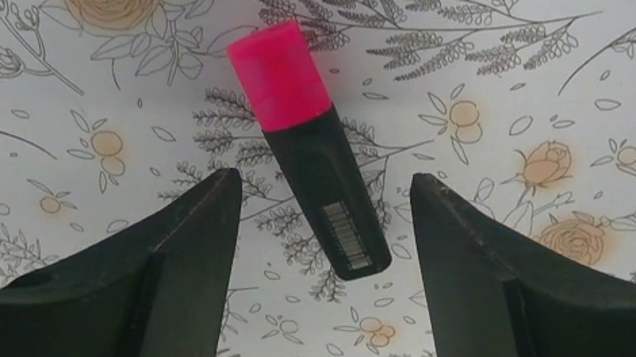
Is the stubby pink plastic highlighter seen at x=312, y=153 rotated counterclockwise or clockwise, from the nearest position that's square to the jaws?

Counterclockwise.

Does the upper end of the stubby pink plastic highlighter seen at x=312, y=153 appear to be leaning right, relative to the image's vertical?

No.

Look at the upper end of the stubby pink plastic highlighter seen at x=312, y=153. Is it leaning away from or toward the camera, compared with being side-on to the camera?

Toward.

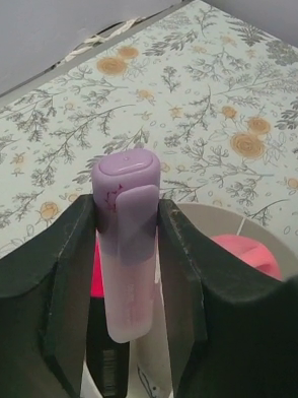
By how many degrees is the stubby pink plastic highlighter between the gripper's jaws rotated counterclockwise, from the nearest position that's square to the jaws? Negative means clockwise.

0

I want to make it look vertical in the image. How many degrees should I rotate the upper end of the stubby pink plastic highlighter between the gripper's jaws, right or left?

Turn it right by 1 deg.

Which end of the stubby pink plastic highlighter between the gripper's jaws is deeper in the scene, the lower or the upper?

Lower.

